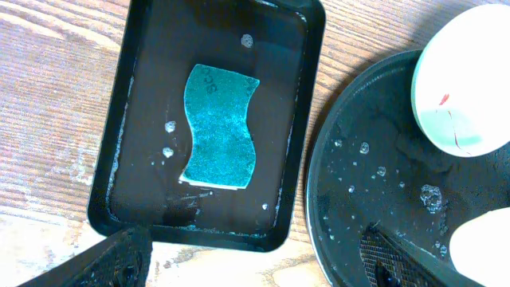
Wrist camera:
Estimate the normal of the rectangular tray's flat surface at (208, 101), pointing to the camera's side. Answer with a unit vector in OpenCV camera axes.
(0.23, -0.01, -0.97)

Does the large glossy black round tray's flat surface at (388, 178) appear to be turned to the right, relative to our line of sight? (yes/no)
Yes

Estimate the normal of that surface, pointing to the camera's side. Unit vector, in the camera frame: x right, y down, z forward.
(0.22, 0.00, -0.97)

